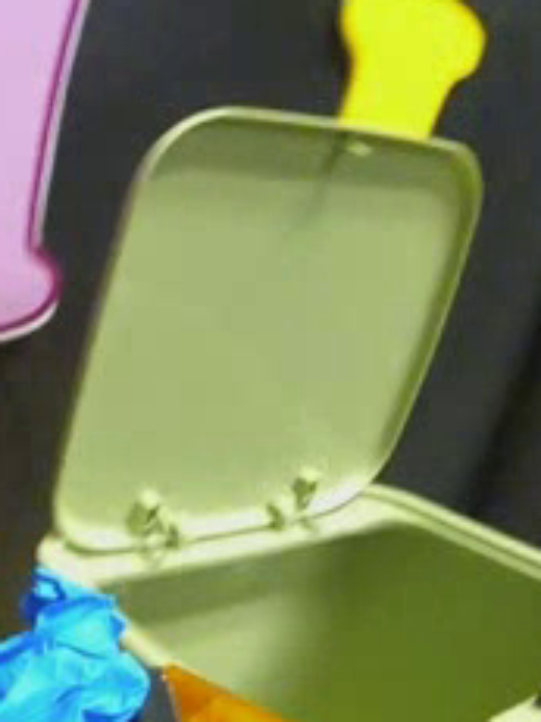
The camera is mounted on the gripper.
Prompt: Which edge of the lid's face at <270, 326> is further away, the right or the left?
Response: right

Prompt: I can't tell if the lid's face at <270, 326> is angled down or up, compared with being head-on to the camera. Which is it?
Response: down

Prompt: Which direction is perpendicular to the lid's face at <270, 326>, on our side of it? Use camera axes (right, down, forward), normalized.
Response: [0.65, 0.39, -0.65]

